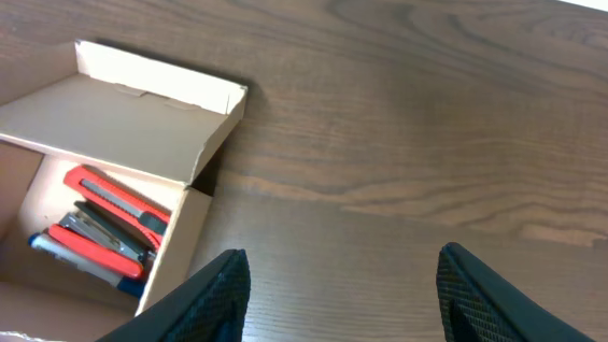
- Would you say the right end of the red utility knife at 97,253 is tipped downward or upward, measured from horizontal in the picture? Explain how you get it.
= Ends: right 141,274; left 48,229
Result: down
